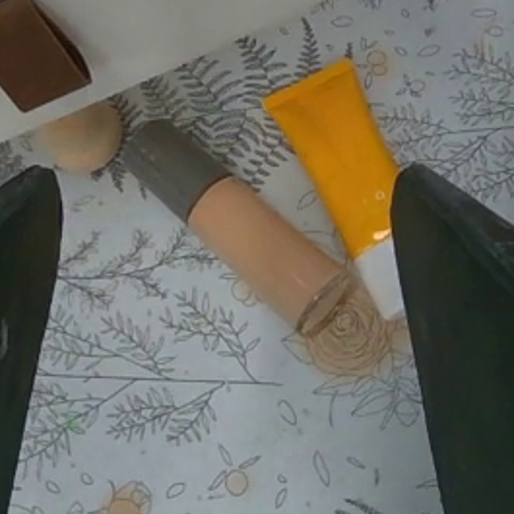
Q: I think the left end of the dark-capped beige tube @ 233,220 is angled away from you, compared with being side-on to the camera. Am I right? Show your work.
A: Ends: left 136,130; right 334,312
Axis, right to left (right, down, forward): [-0.70, -0.64, 0.33]
Result: yes
